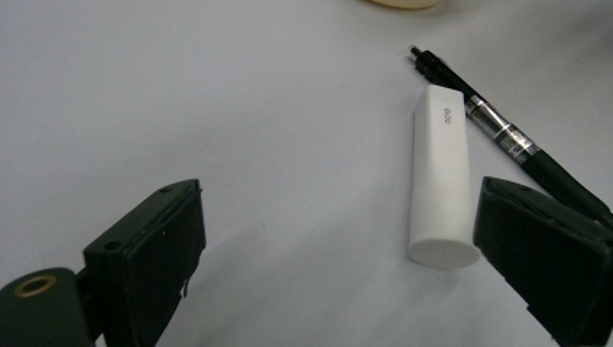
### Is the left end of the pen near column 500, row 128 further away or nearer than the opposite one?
Further away.

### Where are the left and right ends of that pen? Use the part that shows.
column 412, row 46 and column 610, row 230

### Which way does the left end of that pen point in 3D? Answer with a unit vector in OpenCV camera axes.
x=-0.49, y=-0.76, z=0.43

